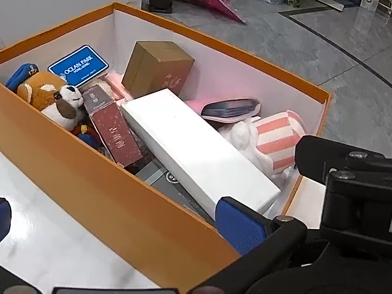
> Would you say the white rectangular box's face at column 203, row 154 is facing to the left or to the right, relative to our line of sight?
right
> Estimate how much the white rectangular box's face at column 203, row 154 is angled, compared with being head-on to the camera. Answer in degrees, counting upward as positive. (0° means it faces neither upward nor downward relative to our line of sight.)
43
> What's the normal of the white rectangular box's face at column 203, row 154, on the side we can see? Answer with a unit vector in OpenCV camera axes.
(0.23, -0.68, -0.70)
